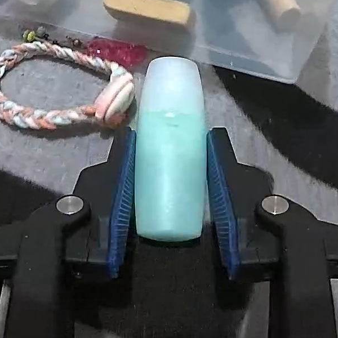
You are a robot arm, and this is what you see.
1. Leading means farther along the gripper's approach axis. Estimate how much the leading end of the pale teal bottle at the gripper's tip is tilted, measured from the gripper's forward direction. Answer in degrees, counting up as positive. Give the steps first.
Ends: upper column 170, row 57; lower column 173, row 243
Axis, lower to upper (right, down, forward): (-0.01, -0.95, 0.31)
Fingers: (-0.01, -0.55, 0.83)
Result: 38
